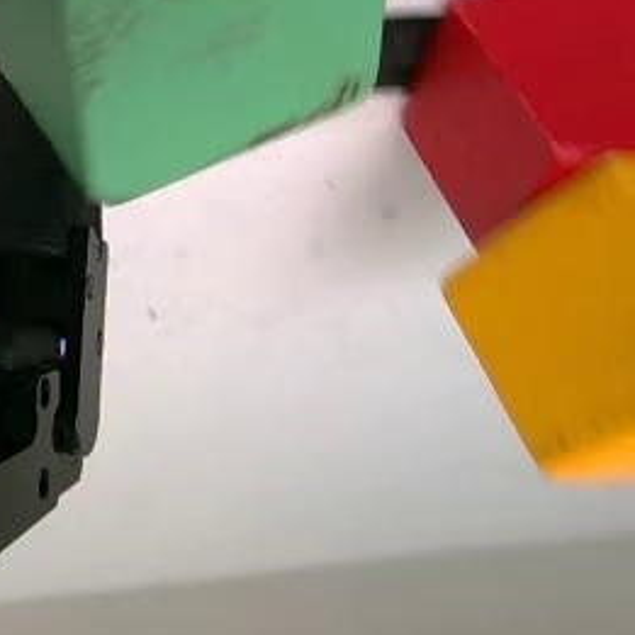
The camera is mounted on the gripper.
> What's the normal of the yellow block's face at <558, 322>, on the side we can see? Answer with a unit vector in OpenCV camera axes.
x=-0.76, y=0.05, z=-0.64
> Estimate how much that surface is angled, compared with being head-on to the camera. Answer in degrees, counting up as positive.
-4
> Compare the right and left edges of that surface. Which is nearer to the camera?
Right.
